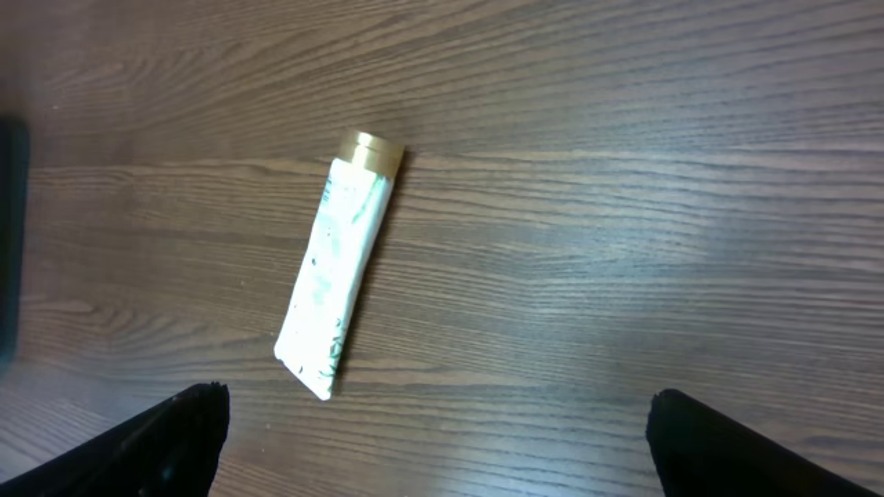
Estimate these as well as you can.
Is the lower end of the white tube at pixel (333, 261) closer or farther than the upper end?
farther
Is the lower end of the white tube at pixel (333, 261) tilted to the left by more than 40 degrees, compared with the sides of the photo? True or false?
false
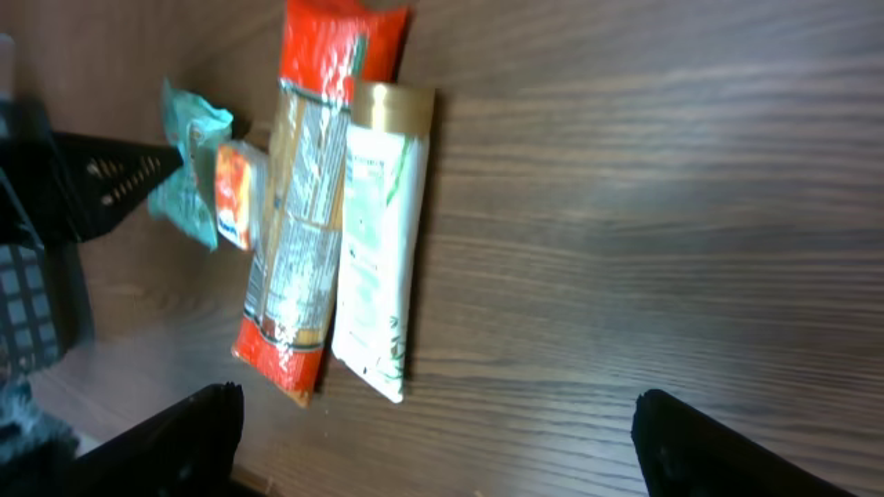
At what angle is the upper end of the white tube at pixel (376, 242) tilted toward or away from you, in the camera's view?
29 degrees toward me
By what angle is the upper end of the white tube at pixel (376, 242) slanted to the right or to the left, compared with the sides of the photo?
4 degrees to the right
